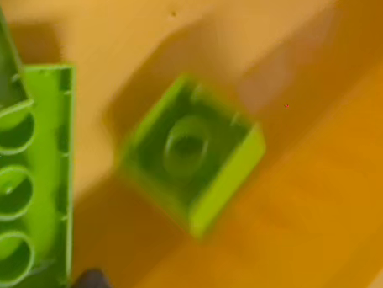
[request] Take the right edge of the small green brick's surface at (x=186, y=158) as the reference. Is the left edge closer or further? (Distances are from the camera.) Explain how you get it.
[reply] Normal (right, down, forward): x=-0.14, y=-0.22, z=-0.96
Result: further
